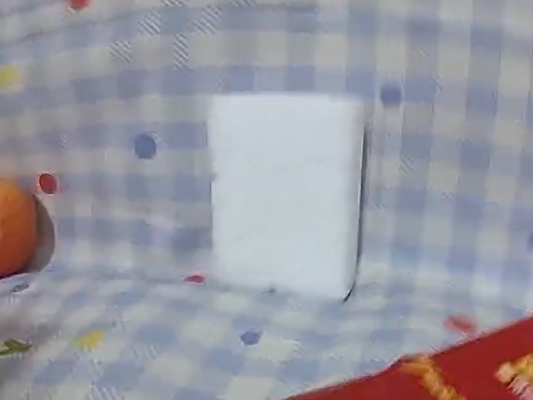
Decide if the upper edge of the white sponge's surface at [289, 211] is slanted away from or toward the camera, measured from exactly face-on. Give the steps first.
Normal (right, down, forward): x=-0.33, y=0.20, z=-0.92
Result: toward
